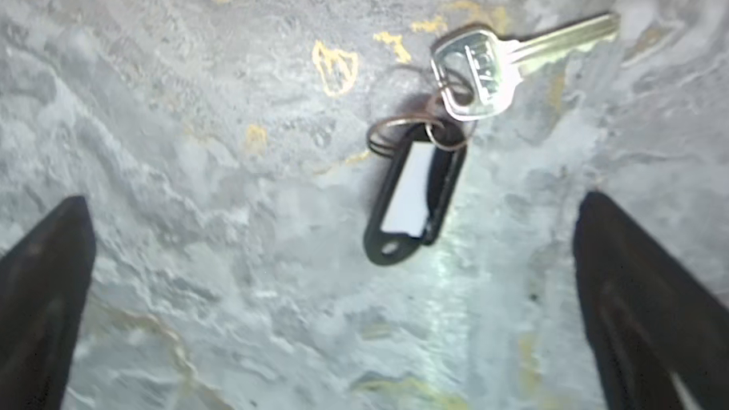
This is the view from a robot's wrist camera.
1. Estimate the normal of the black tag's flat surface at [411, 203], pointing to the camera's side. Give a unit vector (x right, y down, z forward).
[0.03, 0.68, -0.74]
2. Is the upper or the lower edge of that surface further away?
The lower edge.
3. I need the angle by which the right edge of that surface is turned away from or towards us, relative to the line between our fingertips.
Towards us by 2 deg.
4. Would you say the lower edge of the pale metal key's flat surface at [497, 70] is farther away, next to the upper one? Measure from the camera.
Yes.
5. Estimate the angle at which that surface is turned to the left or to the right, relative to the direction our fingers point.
To the left by 6 deg.
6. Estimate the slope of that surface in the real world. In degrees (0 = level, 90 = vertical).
1 deg.
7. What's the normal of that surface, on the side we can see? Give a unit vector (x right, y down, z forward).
[-0.03, 0.61, -0.79]
